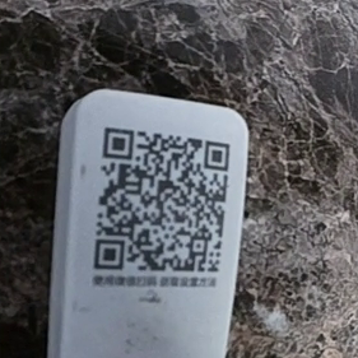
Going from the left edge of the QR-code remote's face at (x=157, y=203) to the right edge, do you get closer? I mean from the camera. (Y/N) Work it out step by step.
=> Normal (right, down, forward): [0.42, -0.04, -0.91]
Result: N
